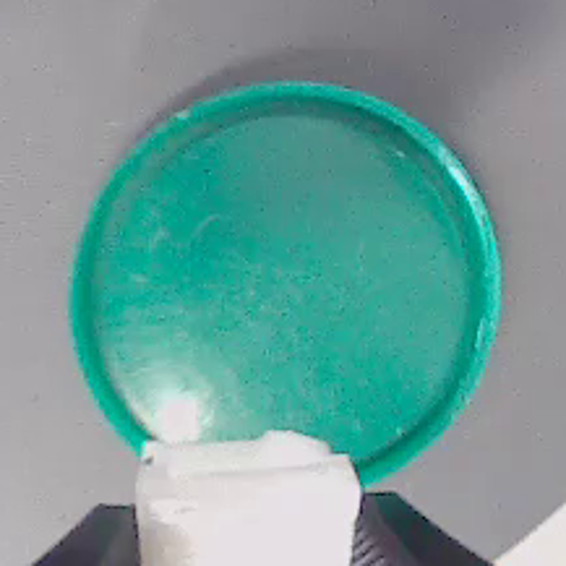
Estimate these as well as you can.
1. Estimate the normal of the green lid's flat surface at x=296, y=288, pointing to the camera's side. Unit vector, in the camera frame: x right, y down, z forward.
x=0.13, y=0.12, z=-0.98
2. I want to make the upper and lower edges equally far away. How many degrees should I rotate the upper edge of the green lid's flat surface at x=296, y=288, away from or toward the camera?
Turn it away from the camera by 8°.
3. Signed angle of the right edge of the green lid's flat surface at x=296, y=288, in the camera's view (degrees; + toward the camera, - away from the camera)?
-9
